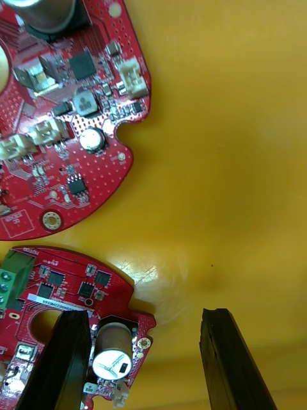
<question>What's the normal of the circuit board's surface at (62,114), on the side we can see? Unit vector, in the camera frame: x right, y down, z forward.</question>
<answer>(-0.02, 0.25, -0.97)</answer>
